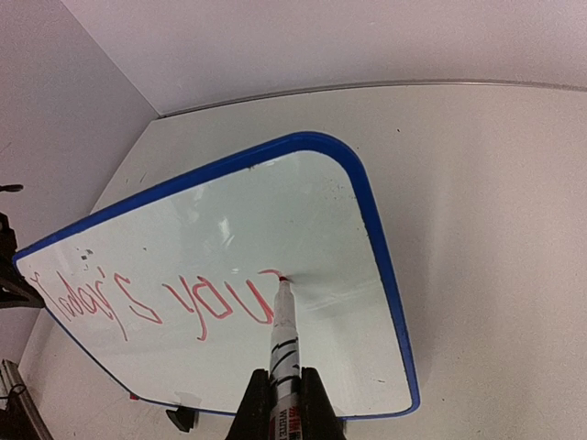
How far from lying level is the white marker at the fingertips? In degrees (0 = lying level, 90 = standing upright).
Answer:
33 deg
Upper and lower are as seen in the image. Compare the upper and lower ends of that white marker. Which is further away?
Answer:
the upper end
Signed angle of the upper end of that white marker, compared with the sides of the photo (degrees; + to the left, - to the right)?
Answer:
1
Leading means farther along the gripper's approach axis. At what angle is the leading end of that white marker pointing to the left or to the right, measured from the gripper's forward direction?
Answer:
1 deg to the left
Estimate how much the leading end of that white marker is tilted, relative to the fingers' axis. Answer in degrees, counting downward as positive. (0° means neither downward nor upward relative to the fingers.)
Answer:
9
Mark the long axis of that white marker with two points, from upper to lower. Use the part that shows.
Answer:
(284, 277) and (285, 439)
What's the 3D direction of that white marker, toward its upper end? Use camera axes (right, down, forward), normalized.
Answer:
(-0.03, -0.30, 0.95)
